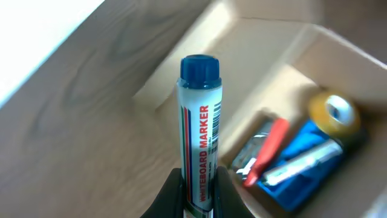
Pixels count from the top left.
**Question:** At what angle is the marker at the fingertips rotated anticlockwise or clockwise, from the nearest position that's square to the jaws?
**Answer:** 0°

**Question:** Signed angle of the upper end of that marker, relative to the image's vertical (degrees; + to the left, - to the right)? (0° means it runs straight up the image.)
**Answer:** -1

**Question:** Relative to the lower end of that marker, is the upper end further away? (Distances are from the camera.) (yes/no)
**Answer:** no

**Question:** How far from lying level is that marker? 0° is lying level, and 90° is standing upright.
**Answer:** 33°

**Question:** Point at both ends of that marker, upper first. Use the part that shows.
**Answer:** 201,54 and 198,217

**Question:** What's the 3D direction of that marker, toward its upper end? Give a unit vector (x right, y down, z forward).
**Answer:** x=0.00, y=-0.92, z=-0.40

